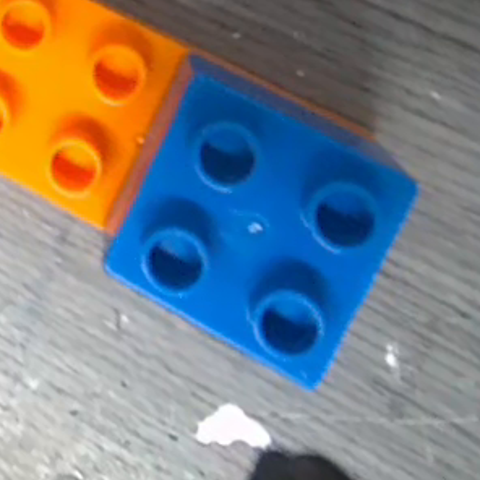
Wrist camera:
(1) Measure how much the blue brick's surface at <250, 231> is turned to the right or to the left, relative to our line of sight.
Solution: Right by 3 degrees
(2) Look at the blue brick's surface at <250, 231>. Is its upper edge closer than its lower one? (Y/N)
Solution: Y
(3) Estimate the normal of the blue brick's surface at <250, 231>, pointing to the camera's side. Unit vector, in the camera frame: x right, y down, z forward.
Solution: x=0.05, y=0.28, z=-0.96
